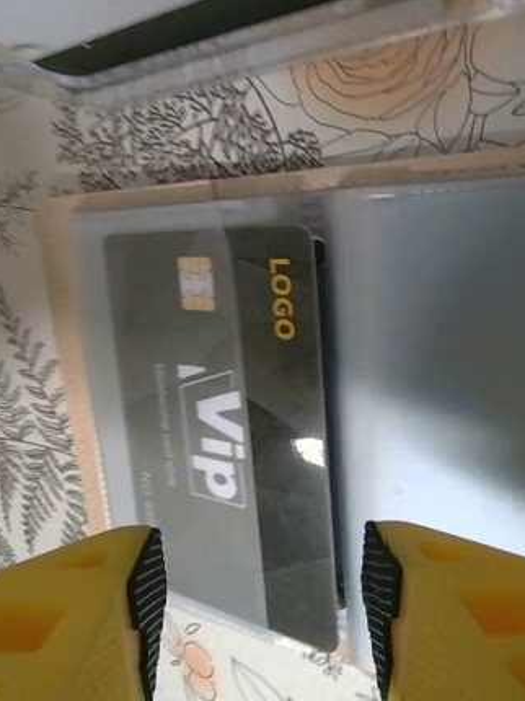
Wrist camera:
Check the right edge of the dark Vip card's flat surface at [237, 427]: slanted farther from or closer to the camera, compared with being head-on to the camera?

Closer

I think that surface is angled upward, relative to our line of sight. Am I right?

Nope

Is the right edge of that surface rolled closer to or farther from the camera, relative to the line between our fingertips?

Closer

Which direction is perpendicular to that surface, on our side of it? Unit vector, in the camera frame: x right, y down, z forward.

x=-0.58, y=0.24, z=-0.78

